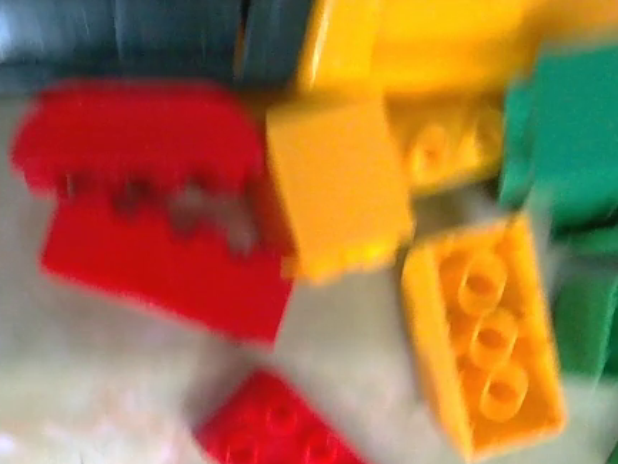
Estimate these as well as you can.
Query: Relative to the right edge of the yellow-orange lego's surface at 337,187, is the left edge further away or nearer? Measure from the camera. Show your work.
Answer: Normal (right, down, forward): x=0.33, y=-0.11, z=-0.94
Result: nearer
